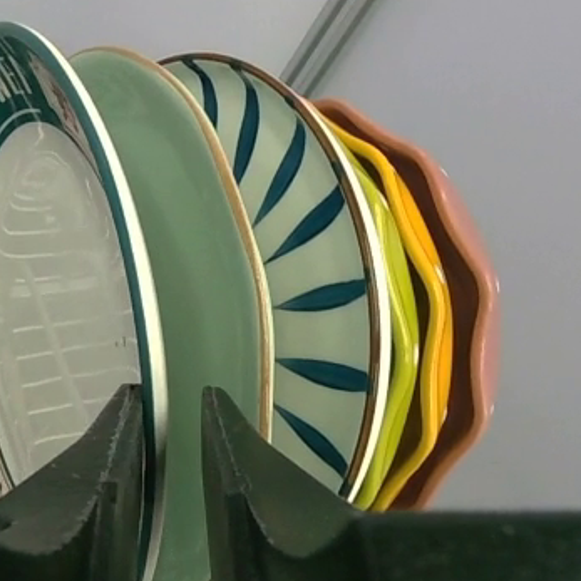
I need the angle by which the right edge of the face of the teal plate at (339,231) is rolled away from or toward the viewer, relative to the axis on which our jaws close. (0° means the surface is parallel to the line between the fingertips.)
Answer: toward the viewer by 51°
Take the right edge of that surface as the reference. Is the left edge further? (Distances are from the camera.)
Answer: yep
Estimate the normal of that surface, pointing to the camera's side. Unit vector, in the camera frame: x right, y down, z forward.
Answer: (-0.67, 0.01, -0.74)
